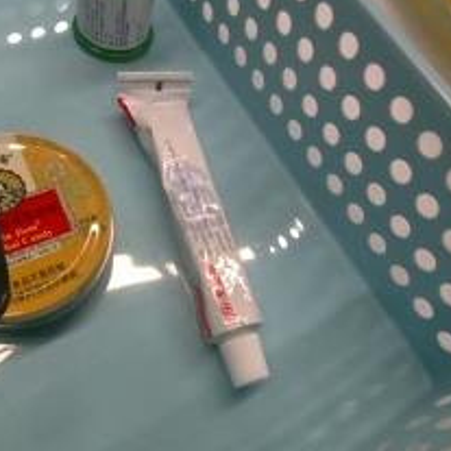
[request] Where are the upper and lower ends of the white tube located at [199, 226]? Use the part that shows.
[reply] [146, 63] and [251, 384]
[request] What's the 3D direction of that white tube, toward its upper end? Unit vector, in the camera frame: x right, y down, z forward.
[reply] [-0.31, -0.86, 0.41]
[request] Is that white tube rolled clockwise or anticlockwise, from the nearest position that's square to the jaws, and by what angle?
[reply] Anticlockwise by 22°
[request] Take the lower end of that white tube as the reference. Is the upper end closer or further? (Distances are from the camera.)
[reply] Further
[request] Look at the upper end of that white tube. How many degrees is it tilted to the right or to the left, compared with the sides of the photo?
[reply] To the left by 18°
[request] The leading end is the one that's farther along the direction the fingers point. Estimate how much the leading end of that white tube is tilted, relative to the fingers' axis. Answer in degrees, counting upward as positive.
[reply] 48
